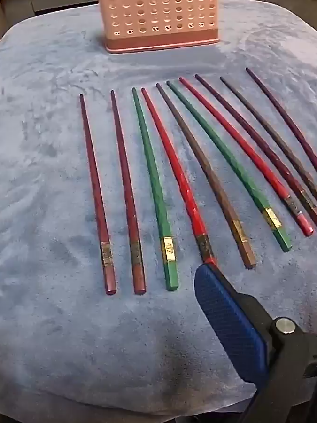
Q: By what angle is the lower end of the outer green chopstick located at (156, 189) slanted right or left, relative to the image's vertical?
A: 11 deg right.
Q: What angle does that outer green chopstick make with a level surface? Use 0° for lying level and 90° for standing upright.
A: 2 deg.
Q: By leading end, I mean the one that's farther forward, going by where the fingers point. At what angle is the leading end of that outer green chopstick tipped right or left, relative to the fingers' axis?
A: 2 deg right.
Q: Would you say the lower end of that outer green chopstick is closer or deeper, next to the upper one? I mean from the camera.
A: Closer.
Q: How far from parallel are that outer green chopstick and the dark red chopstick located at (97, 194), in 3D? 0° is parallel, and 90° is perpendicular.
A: 5 deg.
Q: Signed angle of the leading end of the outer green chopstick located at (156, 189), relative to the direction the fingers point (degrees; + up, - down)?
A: 34
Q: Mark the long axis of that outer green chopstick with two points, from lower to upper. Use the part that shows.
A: (173, 290) and (133, 88)
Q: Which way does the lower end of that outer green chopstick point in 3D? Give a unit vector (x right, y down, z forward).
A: x=0.15, y=0.82, z=-0.54
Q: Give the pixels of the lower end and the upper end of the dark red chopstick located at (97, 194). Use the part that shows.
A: (111, 294) and (81, 94)
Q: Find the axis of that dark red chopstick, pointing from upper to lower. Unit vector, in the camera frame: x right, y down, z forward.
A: x=0.24, y=0.81, z=-0.53
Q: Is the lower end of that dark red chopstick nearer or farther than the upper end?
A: Nearer.
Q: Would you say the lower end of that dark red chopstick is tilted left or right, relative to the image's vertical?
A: Right.
